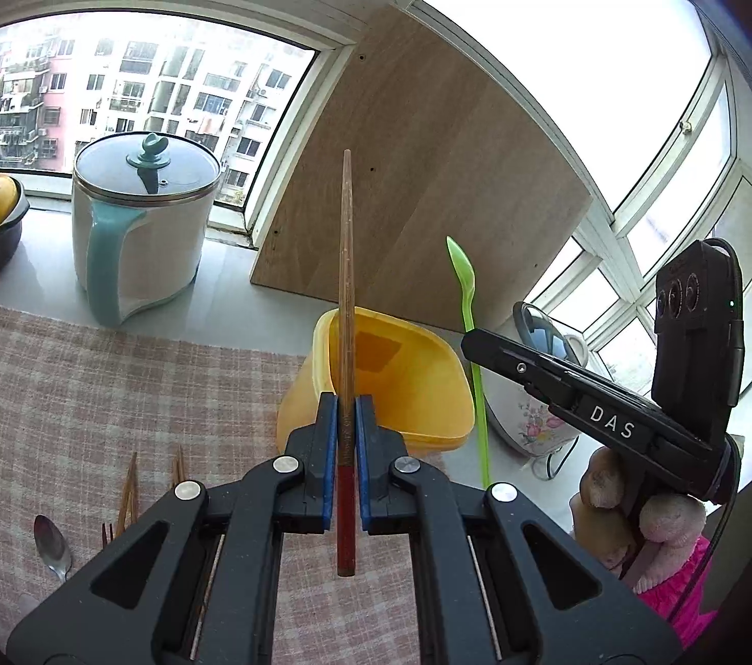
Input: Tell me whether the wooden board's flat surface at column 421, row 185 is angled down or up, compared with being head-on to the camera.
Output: Down
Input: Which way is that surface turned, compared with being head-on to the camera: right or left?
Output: Right
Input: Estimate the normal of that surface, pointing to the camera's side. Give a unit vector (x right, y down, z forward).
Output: (0.32, 0.68, -0.66)
